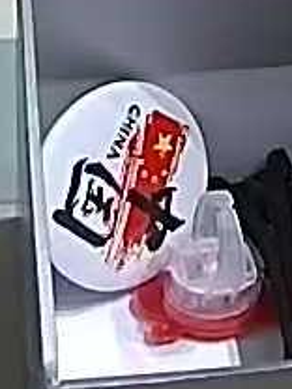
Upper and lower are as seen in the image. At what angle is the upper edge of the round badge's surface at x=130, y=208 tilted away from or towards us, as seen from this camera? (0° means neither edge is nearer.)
6° towards us

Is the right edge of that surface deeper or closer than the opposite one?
deeper

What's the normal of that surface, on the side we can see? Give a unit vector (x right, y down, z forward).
(0.60, 0.07, -0.80)

